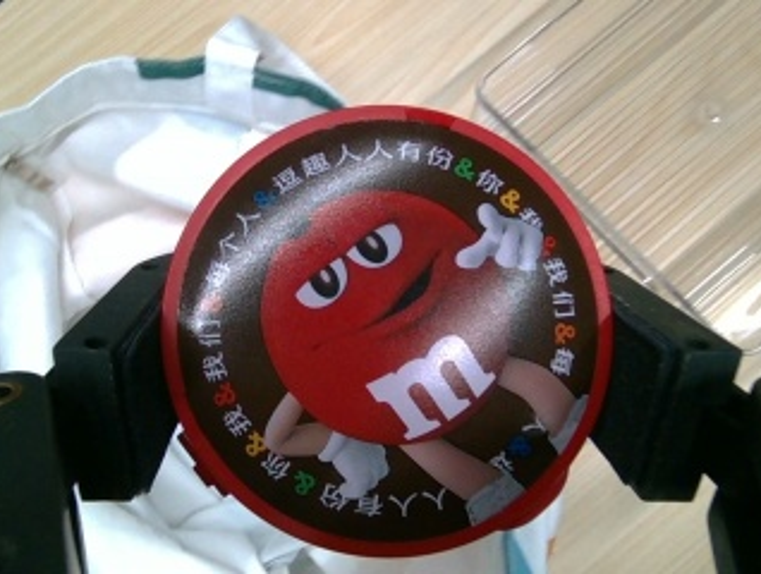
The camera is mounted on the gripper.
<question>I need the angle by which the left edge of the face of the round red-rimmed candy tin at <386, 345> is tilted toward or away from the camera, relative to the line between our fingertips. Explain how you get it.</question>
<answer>Normal (right, down, forward): [0.07, 0.01, -1.00]
Line between the fingertips: [1.00, 0.00, 0.08]
Result: 0 degrees</answer>
